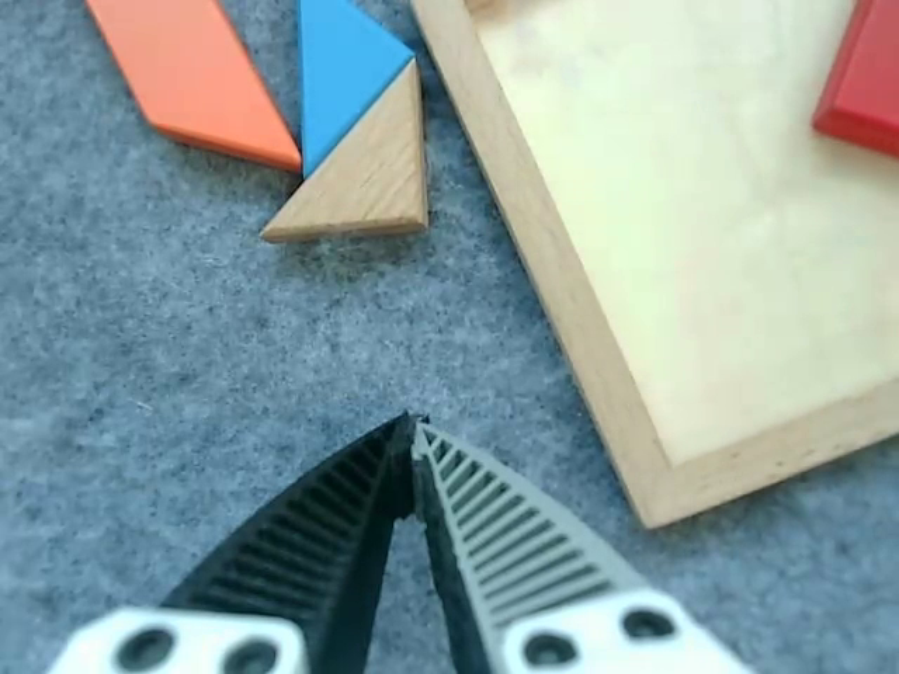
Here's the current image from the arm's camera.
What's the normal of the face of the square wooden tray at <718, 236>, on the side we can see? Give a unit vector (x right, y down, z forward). [-0.11, -0.07, -0.99]
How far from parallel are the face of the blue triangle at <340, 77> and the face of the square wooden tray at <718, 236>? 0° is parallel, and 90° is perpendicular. 1 deg
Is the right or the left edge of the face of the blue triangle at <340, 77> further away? left
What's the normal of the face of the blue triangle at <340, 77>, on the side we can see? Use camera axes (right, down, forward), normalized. [-0.09, -0.06, -0.99]
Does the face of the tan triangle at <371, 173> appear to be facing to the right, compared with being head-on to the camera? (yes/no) no
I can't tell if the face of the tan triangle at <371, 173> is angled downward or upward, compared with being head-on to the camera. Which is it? up
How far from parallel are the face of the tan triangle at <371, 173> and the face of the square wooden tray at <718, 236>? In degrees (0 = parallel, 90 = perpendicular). 3 deg
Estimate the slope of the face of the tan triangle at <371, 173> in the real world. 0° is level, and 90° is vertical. 4 deg
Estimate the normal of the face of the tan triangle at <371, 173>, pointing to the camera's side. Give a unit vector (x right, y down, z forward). [-0.12, -0.11, -0.99]
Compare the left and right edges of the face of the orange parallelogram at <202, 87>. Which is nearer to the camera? right
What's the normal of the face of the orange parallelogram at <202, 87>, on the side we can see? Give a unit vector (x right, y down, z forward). [-0.08, -0.07, -0.99]
